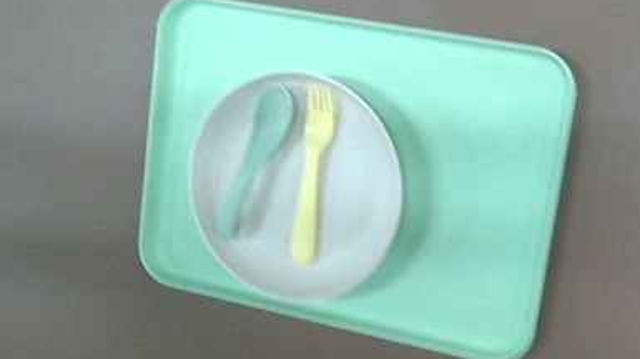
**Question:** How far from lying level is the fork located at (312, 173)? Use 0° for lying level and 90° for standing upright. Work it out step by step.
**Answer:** Ends: upper (326, 84); lower (299, 263)
Axis, lower to upper (right, down, forward): [0.14, -0.98, -0.17]
Up: [-0.48, 0.10, -0.87]
Result: 1 deg

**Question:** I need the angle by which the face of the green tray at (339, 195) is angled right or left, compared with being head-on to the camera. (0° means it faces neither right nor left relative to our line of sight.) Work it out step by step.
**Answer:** Normal (right, down, forward): [-0.47, 0.09, -0.88]
Result: 27 deg left

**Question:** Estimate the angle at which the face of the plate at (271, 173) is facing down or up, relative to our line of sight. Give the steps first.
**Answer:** Normal (right, down, forward): [-0.47, 0.10, -0.88]
Result: 6 deg down

